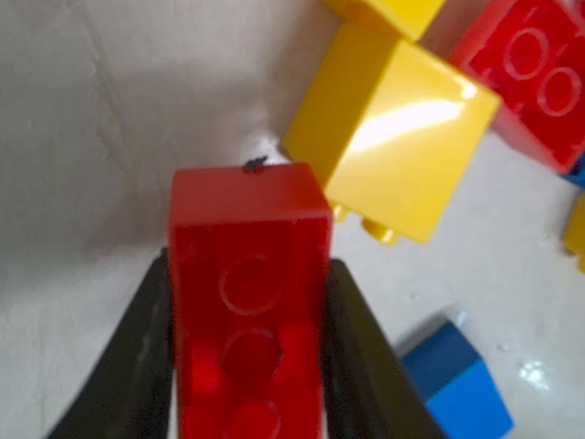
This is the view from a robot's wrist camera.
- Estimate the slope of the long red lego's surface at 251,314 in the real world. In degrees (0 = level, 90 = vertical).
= 8°
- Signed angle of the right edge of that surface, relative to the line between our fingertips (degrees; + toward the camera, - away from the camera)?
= -4
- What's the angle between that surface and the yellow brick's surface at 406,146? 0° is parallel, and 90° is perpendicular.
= 8°
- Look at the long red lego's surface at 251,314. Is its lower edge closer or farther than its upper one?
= farther
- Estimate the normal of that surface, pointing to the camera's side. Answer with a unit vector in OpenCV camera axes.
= (0.16, 0.46, -0.87)
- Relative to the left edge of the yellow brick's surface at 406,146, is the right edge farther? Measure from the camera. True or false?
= true
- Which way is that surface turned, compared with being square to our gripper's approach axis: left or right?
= right
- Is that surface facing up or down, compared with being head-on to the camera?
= down
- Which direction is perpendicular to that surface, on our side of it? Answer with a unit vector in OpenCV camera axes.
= (0.29, 0.47, -0.84)
